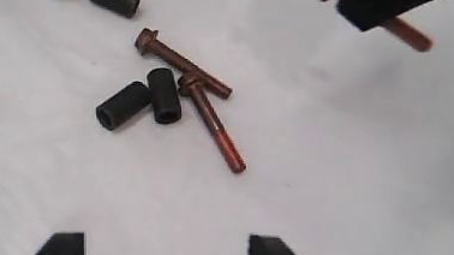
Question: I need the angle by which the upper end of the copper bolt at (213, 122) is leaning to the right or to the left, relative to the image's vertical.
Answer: To the left by 29°

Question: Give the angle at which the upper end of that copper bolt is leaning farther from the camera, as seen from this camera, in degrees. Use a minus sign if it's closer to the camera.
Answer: 18

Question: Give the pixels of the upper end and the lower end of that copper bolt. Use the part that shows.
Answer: (185, 73) and (240, 172)

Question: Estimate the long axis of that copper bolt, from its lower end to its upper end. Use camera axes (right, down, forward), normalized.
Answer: x=-0.47, y=-0.83, z=0.29

